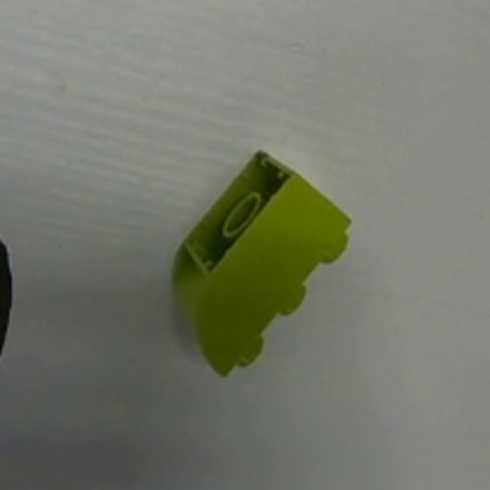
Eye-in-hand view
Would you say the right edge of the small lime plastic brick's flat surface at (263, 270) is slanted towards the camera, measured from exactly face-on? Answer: no
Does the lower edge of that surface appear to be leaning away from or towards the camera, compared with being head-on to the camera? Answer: away
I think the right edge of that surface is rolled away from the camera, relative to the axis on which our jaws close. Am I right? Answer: yes
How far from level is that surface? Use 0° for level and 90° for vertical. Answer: 1 degree
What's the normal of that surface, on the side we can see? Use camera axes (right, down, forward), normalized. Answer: (0.24, 0.25, -0.94)
